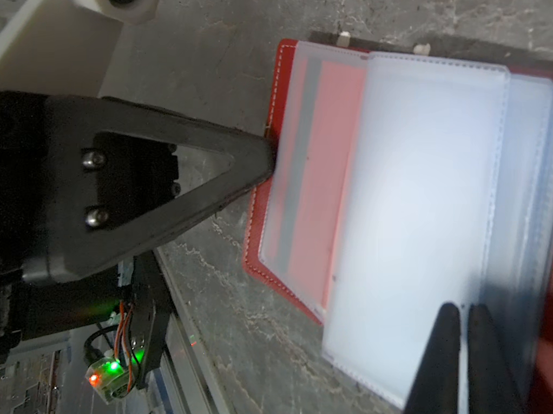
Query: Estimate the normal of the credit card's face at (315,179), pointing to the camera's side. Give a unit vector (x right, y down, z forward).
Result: (-0.90, 0.05, -0.44)
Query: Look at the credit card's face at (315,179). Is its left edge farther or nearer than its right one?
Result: farther
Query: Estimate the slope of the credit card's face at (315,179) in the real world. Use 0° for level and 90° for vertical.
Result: 1 deg
